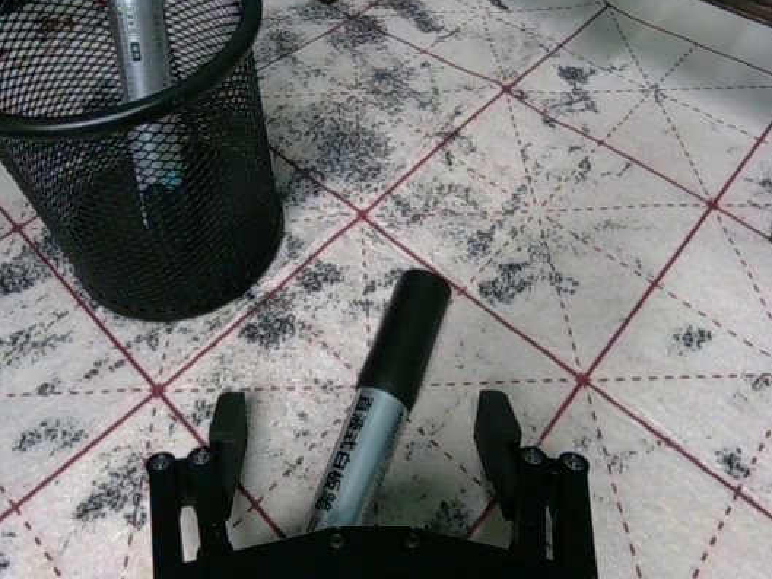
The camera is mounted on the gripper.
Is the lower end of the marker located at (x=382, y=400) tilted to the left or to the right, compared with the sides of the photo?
left
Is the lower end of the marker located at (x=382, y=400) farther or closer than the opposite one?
closer
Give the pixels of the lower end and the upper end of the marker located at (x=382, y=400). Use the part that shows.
(x=330, y=542) and (x=429, y=272)
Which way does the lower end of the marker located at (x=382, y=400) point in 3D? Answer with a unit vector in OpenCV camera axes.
x=-0.33, y=0.81, z=-0.48
